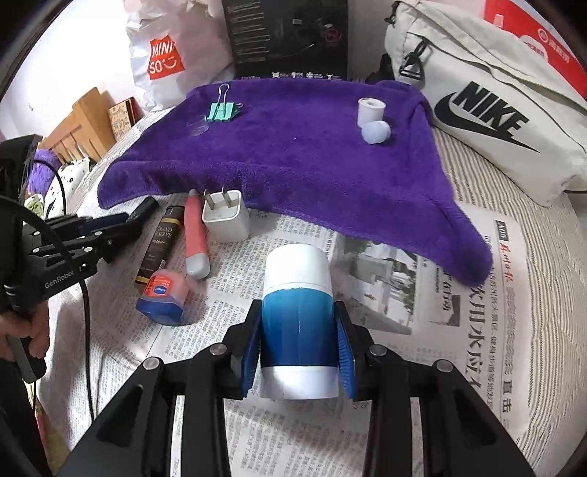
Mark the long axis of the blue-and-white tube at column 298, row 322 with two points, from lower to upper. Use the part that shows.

column 301, row 399 and column 295, row 244

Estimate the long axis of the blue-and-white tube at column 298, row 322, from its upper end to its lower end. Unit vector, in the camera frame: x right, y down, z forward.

x=0.02, y=0.85, z=-0.53

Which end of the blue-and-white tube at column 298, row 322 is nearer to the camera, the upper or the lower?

lower

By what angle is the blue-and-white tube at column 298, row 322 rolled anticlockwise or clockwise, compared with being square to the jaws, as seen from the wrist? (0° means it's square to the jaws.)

anticlockwise by 3°

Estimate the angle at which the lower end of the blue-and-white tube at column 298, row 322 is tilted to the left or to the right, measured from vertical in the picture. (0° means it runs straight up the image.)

right by 2°

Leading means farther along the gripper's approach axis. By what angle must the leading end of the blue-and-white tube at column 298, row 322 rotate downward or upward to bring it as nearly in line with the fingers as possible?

turn it down by 46°

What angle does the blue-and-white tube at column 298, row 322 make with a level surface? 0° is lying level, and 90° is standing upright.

0°

